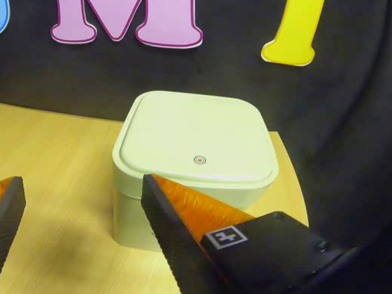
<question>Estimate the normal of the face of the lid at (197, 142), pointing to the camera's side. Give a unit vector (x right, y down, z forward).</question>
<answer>(0.17, -0.72, -0.67)</answer>
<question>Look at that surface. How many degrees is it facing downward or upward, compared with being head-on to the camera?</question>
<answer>48 deg up</answer>
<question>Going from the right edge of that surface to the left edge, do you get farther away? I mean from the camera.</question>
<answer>no</answer>
